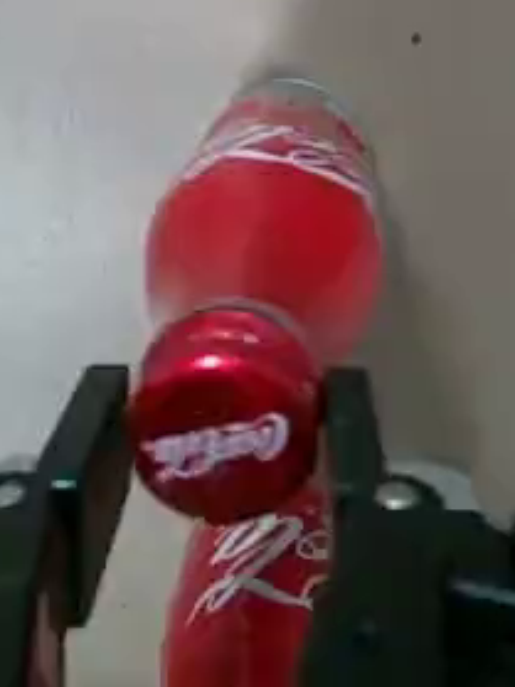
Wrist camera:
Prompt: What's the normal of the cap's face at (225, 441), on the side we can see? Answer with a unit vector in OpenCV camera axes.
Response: (-0.11, 0.36, -0.93)

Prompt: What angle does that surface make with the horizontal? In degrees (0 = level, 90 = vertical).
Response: 4 deg

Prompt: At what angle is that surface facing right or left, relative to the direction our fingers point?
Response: left by 4 deg

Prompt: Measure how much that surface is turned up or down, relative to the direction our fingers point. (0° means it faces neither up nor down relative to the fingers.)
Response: 0 deg

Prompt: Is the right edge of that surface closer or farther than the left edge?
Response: closer

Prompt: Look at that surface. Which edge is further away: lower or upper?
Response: lower

